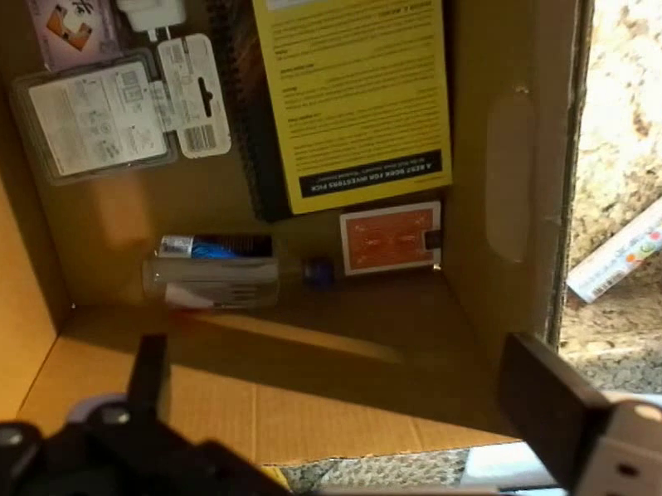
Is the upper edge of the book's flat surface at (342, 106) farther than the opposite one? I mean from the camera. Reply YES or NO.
NO
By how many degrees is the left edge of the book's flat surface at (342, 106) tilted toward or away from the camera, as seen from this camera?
Toward by 5 deg.
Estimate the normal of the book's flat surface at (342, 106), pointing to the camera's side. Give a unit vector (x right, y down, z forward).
[0.07, 0.40, -0.91]
